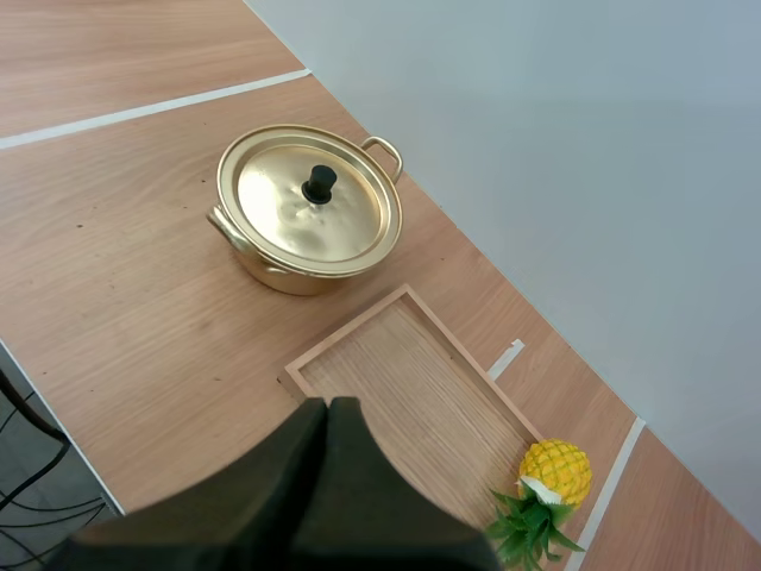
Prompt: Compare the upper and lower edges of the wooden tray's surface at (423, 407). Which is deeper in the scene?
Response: The upper edge.

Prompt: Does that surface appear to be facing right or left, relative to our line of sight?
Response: Right.

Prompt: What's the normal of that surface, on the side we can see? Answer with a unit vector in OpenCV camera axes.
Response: [0.38, -0.51, -0.77]

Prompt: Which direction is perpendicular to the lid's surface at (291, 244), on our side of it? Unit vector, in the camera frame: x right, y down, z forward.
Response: [0.38, -0.51, -0.77]

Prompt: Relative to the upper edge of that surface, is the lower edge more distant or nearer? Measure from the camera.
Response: Nearer.

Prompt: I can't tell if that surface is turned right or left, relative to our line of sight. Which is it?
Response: Right.

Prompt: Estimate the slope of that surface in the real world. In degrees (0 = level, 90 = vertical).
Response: 0 deg.

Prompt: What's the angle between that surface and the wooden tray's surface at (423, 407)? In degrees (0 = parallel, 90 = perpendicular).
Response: 0 deg.

